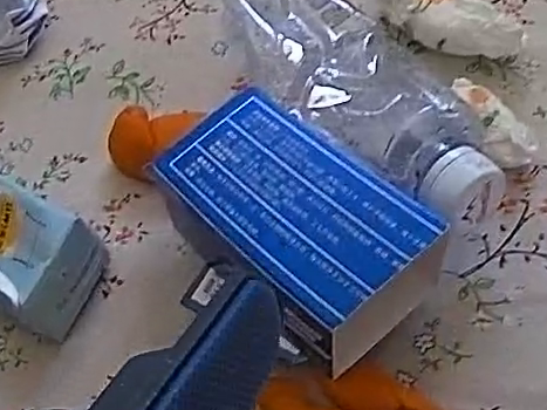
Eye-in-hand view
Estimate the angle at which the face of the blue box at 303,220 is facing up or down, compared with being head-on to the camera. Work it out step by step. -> Normal (right, down, forward): [-0.25, -0.55, -0.80]
Result: 33° up.
